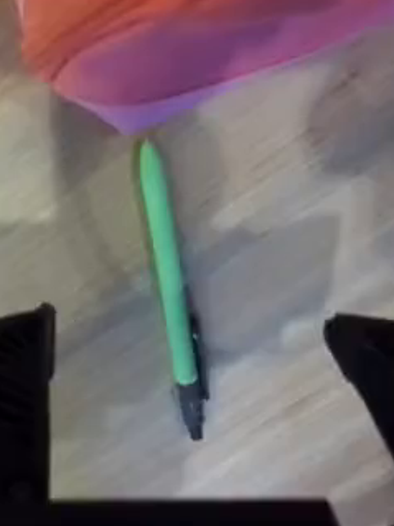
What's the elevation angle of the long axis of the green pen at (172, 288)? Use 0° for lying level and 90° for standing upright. 0°
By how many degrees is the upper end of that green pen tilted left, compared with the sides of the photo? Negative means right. 10
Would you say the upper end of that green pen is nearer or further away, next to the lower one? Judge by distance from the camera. Nearer
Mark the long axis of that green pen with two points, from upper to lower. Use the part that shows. (145, 140) and (200, 439)
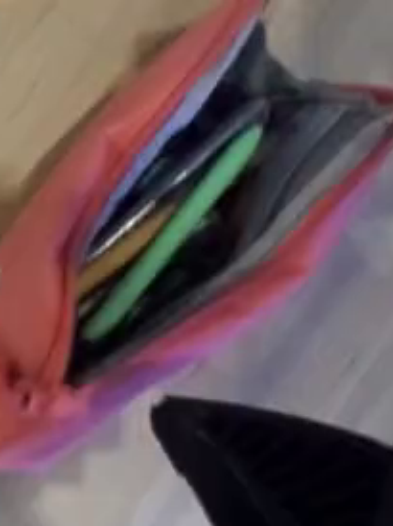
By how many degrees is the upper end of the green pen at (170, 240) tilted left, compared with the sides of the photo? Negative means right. -39
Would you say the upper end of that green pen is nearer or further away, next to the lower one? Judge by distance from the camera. Further away
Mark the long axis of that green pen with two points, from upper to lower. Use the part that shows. (261, 125) and (89, 340)
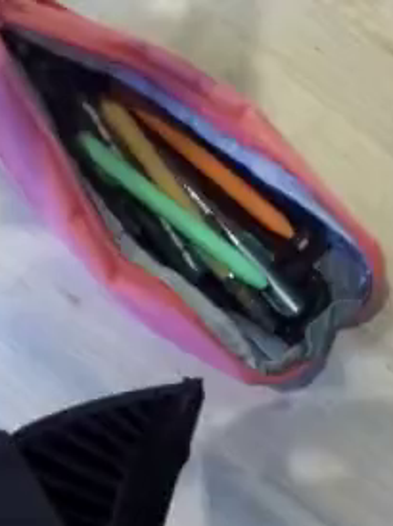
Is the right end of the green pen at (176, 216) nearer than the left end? Yes
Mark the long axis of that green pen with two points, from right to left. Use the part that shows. (267, 287) and (77, 138)
